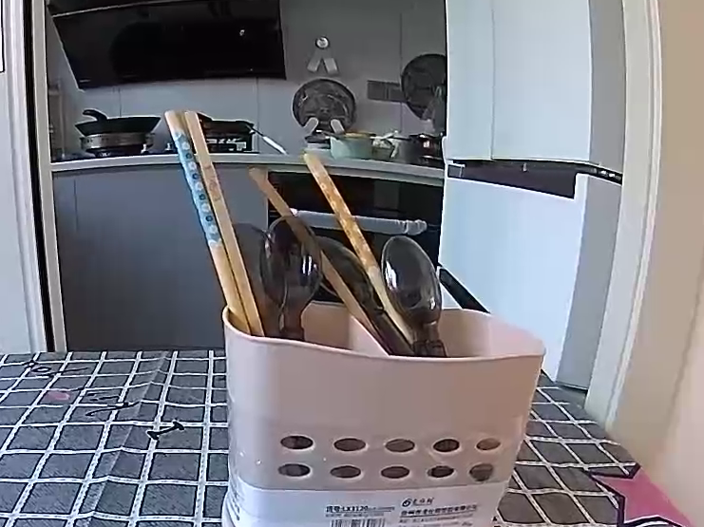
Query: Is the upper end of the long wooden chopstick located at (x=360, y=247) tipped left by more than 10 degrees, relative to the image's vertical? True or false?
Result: True
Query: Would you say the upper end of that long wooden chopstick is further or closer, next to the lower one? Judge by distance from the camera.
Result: Further
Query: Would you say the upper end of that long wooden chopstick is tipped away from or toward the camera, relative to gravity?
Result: Away
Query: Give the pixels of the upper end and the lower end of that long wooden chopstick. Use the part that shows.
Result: (x=307, y=151) and (x=408, y=347)
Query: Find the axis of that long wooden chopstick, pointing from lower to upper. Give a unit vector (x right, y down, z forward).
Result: [-0.42, -0.88, 0.20]
